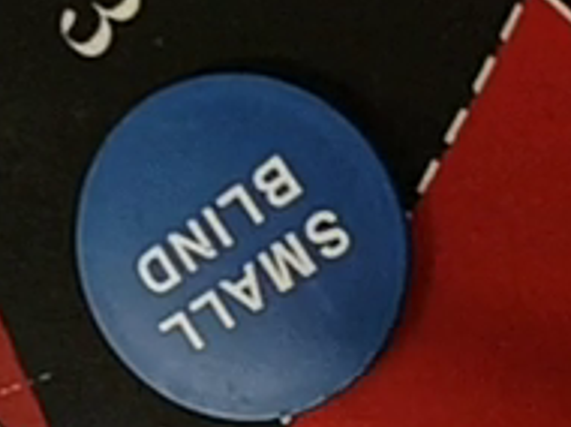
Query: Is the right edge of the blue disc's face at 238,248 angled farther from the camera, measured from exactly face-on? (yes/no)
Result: No.
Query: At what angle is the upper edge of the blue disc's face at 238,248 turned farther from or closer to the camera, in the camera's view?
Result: Closer to the camera by 7°.
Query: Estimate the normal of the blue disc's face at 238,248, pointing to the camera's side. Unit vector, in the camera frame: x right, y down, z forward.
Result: (-0.29, 0.08, -0.95)
